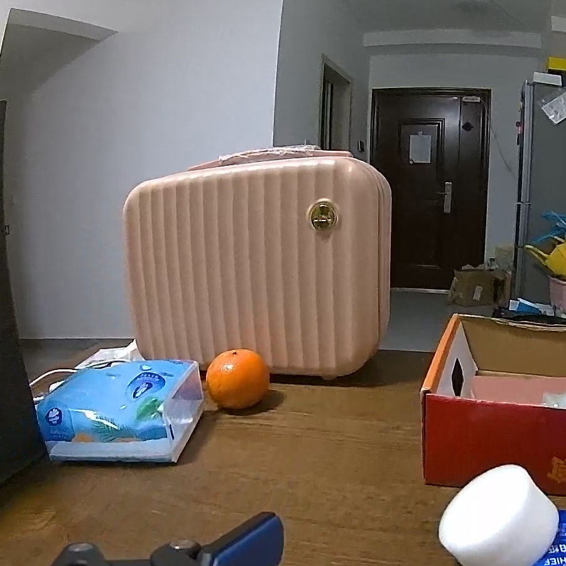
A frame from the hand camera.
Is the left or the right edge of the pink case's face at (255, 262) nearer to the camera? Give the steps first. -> Normal (right, down, forward): x=-0.36, y=0.17, z=-0.92
Result: Right.
